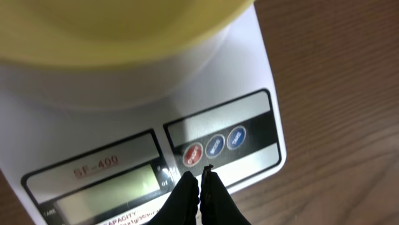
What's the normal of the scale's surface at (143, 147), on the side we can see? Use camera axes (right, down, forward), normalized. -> (0.27, 0.18, -0.95)
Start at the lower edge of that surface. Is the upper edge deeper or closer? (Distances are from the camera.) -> closer
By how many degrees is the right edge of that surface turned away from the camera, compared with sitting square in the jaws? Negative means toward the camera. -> 16
